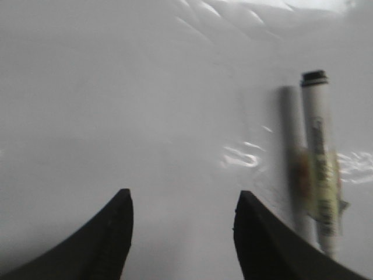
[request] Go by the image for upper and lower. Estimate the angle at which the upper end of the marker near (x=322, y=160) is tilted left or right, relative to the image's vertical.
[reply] 6° left
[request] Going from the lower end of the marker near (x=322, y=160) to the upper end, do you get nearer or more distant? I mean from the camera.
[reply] nearer
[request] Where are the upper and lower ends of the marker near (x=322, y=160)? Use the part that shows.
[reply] (x=314, y=71) and (x=332, y=258)
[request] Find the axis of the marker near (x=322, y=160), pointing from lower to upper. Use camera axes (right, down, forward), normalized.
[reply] [-0.14, -0.98, -0.14]
